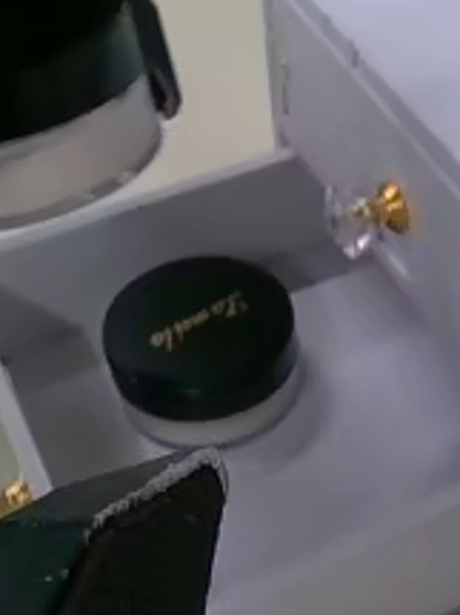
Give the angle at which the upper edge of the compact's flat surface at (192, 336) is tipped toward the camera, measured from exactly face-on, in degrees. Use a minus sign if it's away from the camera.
-38
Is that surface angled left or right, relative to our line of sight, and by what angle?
left by 7 deg
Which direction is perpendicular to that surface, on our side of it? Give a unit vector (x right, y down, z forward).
x=-0.07, y=-0.63, z=-0.77
